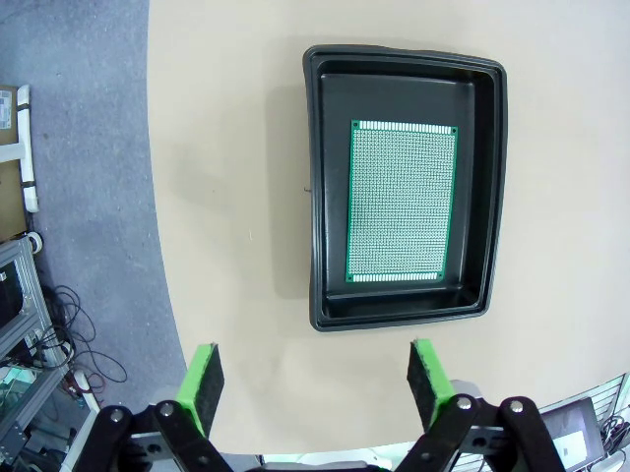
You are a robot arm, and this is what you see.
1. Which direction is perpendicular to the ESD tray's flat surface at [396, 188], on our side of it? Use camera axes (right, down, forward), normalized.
[0.06, 0.30, -0.95]
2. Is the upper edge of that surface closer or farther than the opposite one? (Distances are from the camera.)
closer
